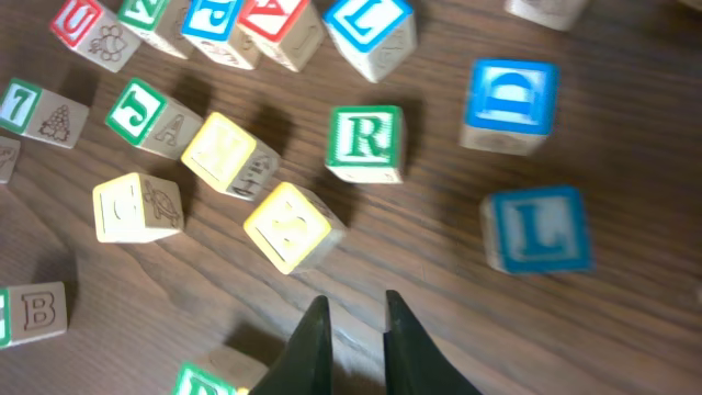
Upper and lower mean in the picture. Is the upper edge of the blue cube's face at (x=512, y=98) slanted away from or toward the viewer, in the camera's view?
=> away from the viewer
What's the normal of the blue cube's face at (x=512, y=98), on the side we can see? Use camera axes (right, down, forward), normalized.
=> x=-0.24, y=-0.15, z=-0.96
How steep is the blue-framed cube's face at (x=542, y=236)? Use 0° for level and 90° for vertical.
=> 2 degrees
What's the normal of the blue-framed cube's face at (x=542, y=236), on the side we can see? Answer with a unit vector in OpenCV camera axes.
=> x=-0.26, y=-0.14, z=-0.96
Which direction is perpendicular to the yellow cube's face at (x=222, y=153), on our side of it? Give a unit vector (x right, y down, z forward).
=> x=-0.24, y=-0.13, z=-0.96
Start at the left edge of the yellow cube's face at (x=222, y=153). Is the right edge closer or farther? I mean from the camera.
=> closer
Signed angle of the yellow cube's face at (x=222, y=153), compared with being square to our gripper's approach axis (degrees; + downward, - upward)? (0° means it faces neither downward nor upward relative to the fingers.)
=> -32
